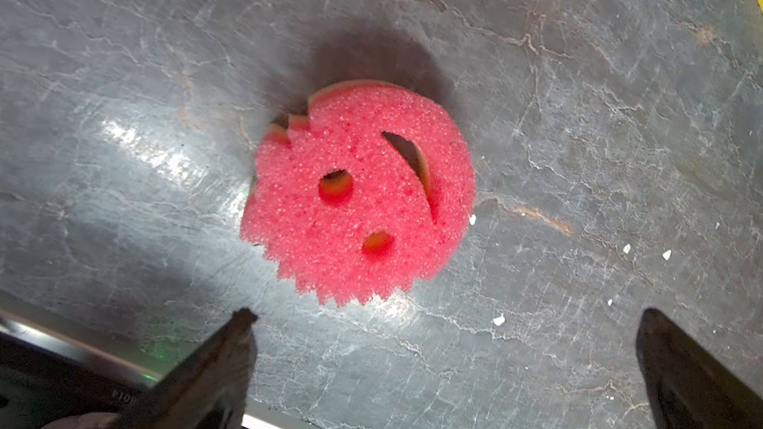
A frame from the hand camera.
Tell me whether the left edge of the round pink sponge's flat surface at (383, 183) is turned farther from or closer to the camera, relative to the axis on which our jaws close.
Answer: closer to the camera
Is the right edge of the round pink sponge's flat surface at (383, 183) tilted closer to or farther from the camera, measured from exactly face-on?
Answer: farther from the camera
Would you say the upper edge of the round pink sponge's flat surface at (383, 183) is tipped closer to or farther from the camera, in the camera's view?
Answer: closer to the camera
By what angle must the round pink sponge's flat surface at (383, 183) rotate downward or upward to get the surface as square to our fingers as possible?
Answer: turn it downward by 14 deg
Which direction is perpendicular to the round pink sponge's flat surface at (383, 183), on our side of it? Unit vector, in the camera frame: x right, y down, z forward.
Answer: (0.22, 0.42, -0.88)
